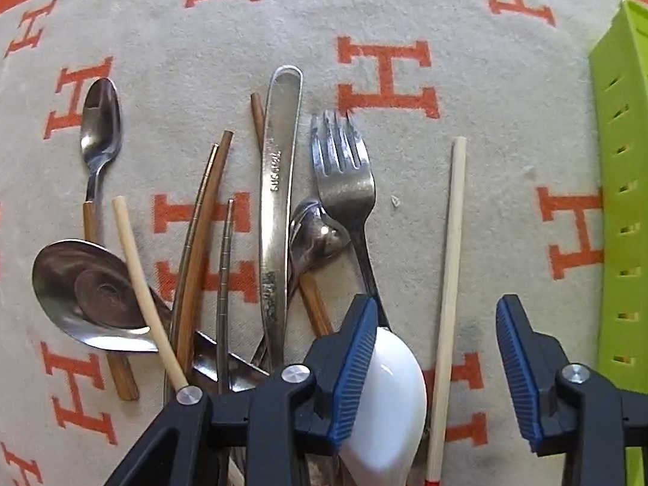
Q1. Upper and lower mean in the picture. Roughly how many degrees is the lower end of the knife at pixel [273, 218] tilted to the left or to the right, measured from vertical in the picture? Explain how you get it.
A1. Ends: lower [276, 371]; upper [289, 65]
Result: to the left by 2°

